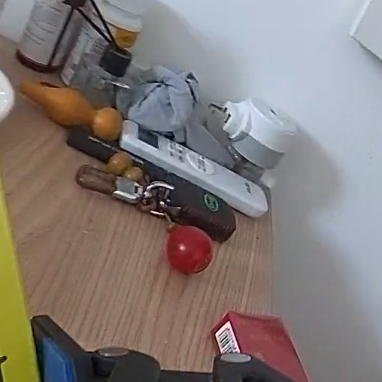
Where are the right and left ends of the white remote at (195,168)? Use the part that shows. (268,207) and (120,131)
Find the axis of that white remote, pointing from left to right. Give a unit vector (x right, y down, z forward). x=0.85, y=0.42, z=0.33
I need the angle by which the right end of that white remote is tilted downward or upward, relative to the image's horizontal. 28° down
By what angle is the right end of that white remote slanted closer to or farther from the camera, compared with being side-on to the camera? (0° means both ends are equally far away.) 19° farther
